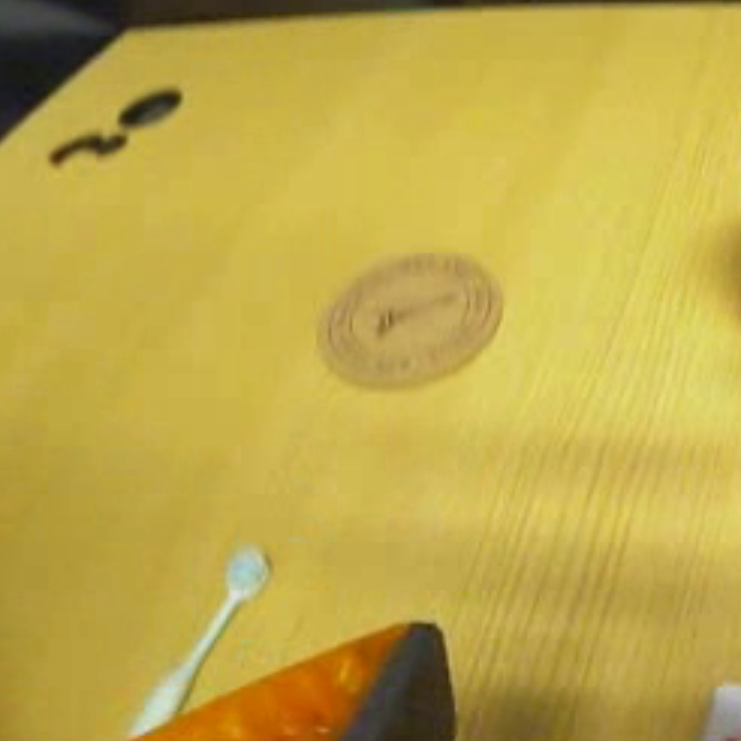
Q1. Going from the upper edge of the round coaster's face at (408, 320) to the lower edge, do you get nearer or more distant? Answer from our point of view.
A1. Nearer

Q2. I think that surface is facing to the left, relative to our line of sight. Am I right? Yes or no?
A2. Yes

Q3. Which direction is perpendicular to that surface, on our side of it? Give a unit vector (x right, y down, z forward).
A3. (-0.34, -0.63, -0.69)

